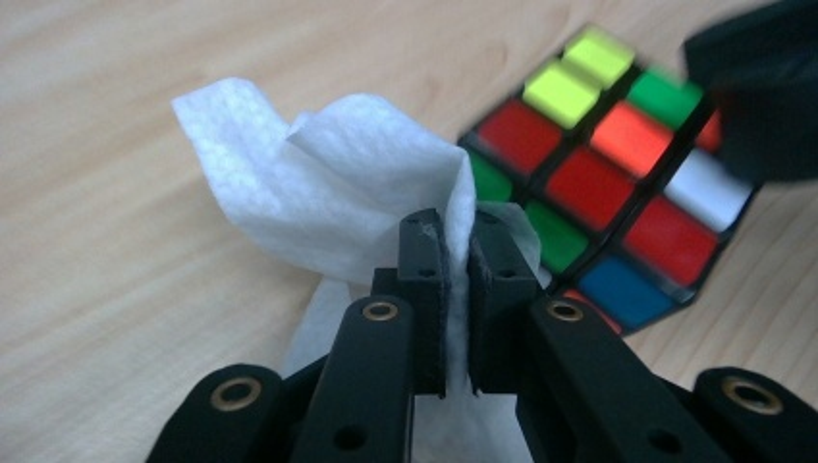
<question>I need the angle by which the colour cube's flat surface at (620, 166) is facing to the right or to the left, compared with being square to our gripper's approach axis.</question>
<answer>6 deg right</answer>
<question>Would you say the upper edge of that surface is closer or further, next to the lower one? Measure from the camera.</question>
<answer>Further</answer>
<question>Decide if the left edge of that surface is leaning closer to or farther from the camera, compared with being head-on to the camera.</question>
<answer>Closer</answer>
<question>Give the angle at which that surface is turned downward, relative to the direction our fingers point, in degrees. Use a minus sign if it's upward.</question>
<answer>-45</answer>
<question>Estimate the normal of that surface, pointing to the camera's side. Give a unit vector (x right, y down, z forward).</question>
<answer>x=0.07, y=-0.46, z=-0.89</answer>
